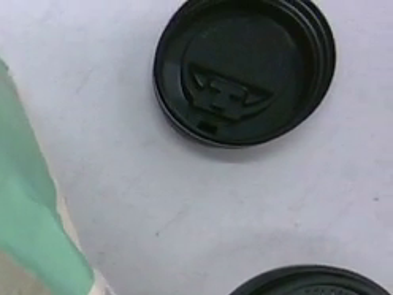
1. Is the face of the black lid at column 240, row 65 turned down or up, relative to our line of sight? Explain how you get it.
Normal (right, down, forward): [0.29, -0.27, -0.92]
Result: up
